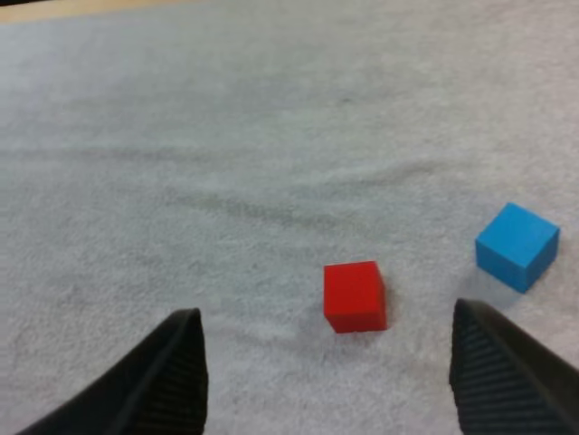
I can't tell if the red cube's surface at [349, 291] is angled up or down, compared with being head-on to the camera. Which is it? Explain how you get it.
Normal (right, down, forward): (-0.31, -0.53, -0.79)
Result: Up.
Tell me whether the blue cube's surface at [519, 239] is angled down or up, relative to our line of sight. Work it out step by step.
Normal (right, down, forward): (-0.31, -0.53, -0.79)
Result: Up.
